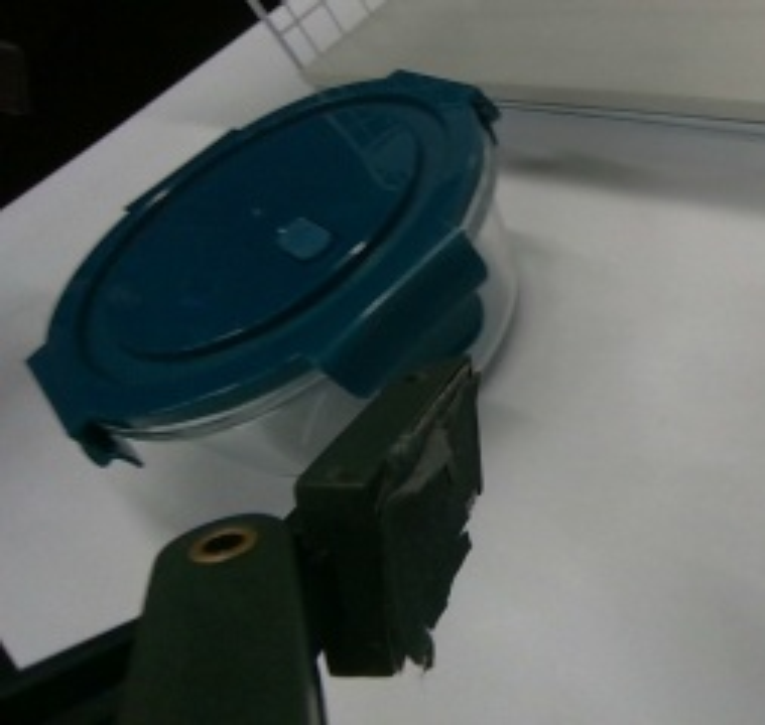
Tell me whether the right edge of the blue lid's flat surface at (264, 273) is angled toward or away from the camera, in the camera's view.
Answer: toward the camera
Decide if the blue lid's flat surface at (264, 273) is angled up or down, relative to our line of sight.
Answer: up
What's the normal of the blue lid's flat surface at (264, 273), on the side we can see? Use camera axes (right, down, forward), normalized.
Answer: [-0.53, -0.57, -0.63]
